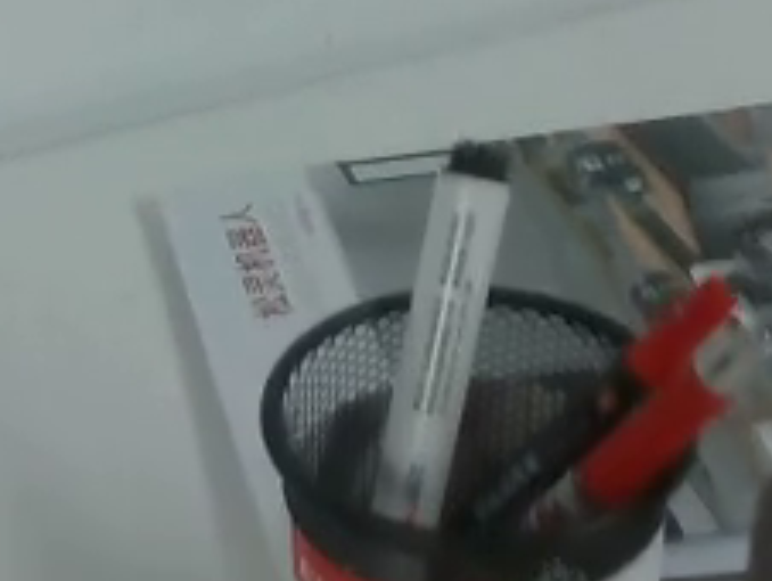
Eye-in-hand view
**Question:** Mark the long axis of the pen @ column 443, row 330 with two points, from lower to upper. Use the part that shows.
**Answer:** column 399, row 520 and column 487, row 142

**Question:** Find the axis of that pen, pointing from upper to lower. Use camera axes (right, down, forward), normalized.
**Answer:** x=-0.23, y=0.97, z=0.03

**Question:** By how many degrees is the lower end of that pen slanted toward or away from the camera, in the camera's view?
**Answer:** 2 deg away

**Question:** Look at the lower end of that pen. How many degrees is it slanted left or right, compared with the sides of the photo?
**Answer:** 13 deg left

